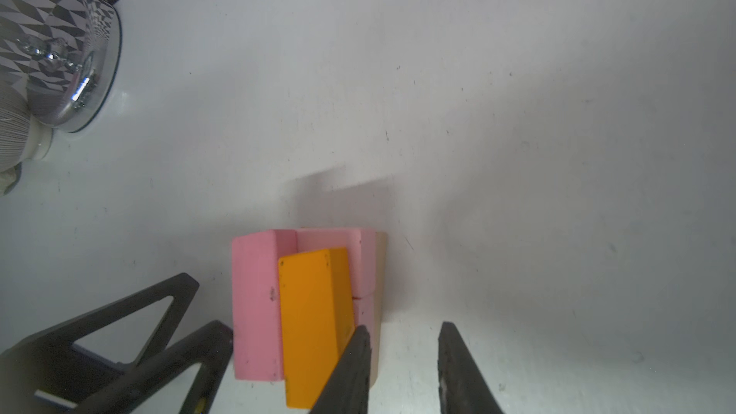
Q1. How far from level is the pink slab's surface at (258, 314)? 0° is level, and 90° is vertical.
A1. 0 deg

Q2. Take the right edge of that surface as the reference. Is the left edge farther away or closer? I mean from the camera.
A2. Farther away

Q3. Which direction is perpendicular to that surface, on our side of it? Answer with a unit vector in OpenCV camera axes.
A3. (-0.41, -0.07, -0.91)

